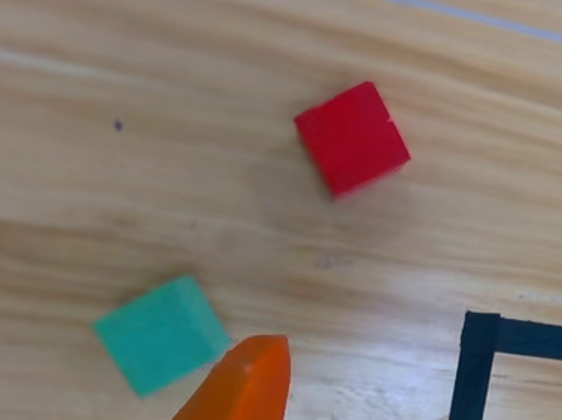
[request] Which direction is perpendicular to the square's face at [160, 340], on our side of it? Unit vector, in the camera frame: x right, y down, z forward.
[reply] (-0.07, -0.07, -0.99)
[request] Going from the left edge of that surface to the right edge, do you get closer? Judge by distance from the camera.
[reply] yes
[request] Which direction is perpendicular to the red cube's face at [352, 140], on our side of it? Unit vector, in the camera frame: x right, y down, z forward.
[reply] (-0.11, -0.02, -0.99)
